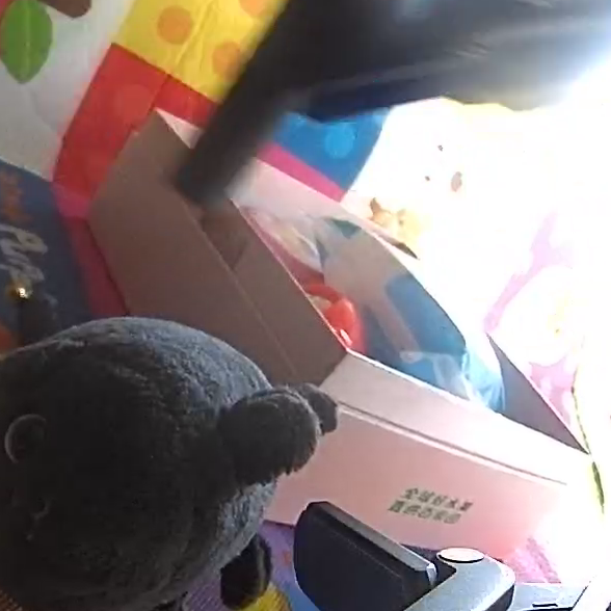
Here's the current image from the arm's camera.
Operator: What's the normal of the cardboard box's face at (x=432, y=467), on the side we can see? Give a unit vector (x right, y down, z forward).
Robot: x=0.40, y=0.51, z=-0.76
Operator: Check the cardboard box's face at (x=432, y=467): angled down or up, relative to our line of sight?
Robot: down
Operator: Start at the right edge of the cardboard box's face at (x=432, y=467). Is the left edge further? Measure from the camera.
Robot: no
